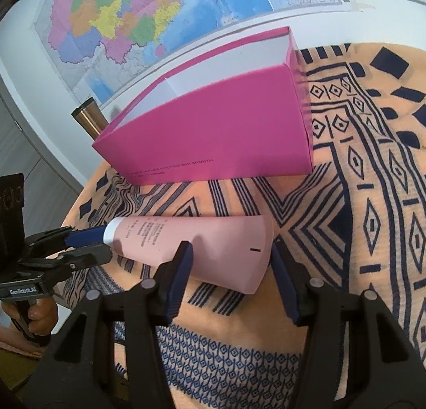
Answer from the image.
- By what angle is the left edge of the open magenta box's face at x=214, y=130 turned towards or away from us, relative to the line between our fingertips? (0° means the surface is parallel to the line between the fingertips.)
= Away by 15 degrees.
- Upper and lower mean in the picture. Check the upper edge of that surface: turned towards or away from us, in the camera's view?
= Towards.
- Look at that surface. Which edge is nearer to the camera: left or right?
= Right.
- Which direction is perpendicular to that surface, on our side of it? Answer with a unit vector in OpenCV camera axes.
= (-0.31, 0.84, -0.44)
